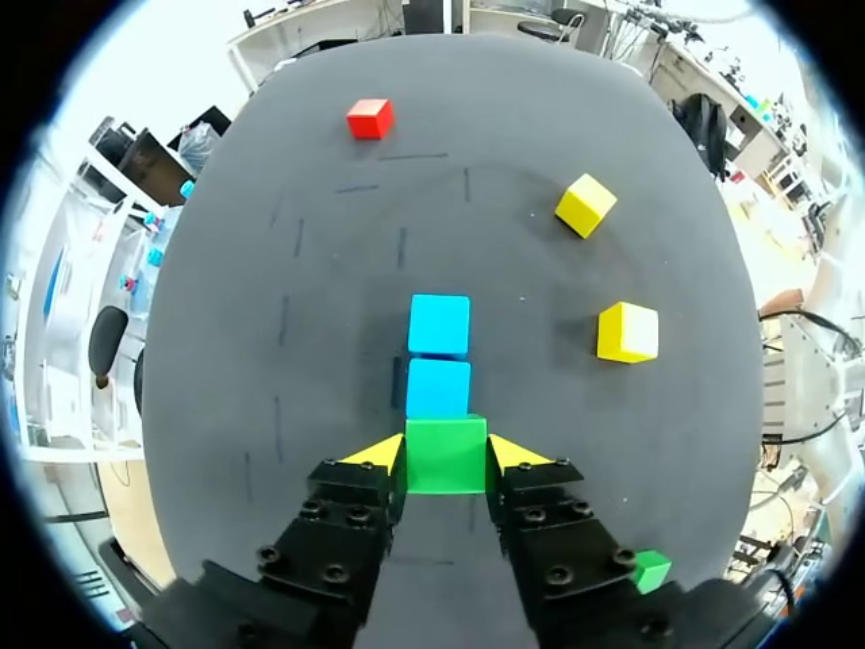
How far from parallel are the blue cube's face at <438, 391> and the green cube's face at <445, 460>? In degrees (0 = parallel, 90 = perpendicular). 2°
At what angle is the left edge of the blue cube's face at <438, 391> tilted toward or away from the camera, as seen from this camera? 3° away from the camera
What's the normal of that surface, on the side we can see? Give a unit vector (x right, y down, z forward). x=-0.06, y=-0.22, z=-0.97
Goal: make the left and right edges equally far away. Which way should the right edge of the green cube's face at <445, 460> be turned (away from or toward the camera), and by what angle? turn it 1° away from the camera
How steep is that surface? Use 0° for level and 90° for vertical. 1°
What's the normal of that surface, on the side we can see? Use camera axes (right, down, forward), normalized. x=-0.06, y=-0.25, z=-0.97
